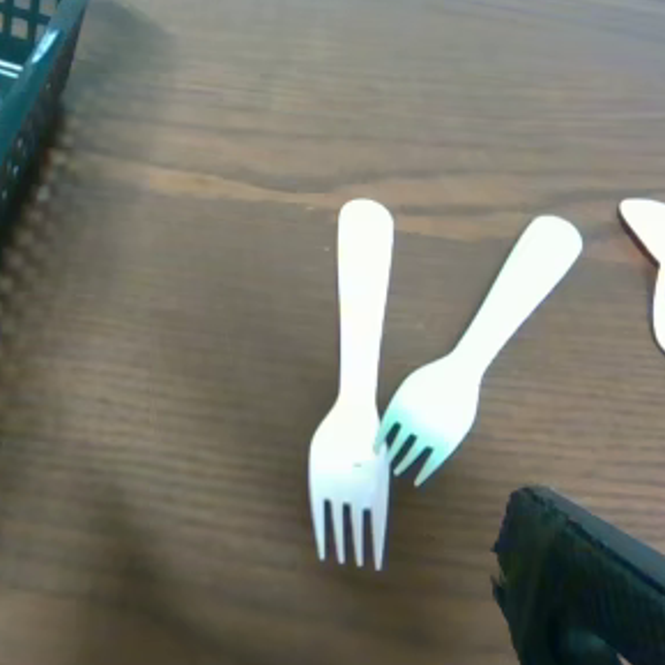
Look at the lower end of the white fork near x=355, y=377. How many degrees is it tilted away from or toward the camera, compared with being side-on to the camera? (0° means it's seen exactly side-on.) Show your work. Ends: lower x=339, y=561; upper x=370, y=201
Axis, upper to lower (right, down, forward): [-0.09, 0.78, -0.62]
Result: 37 deg toward the camera
